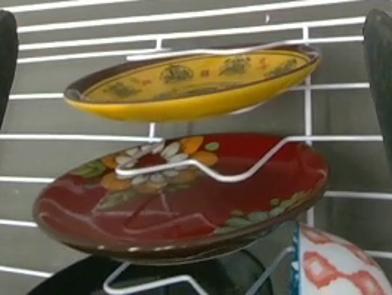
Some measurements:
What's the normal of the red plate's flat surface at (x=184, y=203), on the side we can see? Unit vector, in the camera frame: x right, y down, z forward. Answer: (-0.07, -0.91, -0.42)
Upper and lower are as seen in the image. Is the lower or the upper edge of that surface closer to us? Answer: lower
